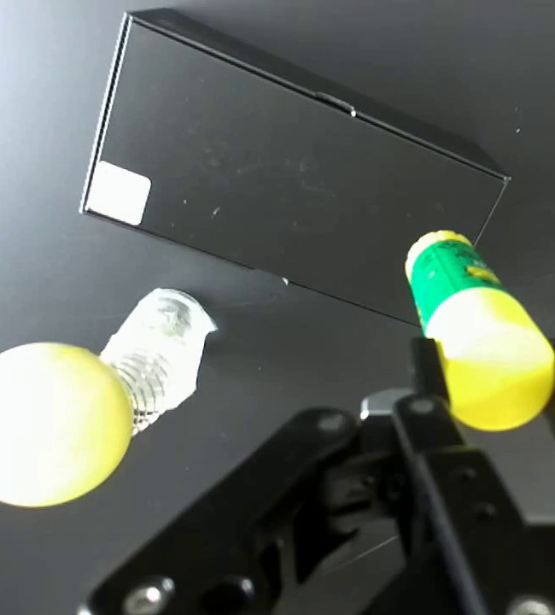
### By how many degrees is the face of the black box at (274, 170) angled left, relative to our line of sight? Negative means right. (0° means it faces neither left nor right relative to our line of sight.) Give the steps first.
Normal (right, down, forward): (-0.07, 0.45, -0.89)
Result: 5

